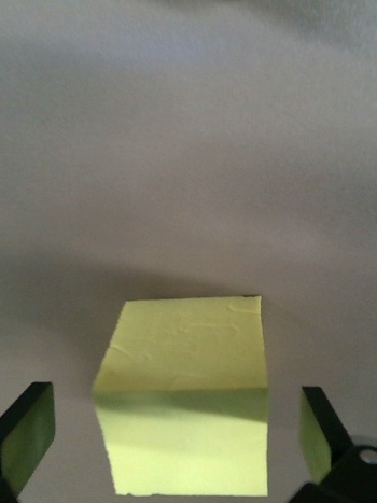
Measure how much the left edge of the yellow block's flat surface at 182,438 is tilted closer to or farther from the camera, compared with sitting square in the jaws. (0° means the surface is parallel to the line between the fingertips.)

farther by 3°

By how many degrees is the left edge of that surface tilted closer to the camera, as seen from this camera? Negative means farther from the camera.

-8

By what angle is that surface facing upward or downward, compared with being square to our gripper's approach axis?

down by 21°

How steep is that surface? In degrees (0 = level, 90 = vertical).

0°

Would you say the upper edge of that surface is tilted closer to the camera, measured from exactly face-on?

yes

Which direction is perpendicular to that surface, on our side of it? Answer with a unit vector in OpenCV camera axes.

[-0.08, 0.44, -0.90]

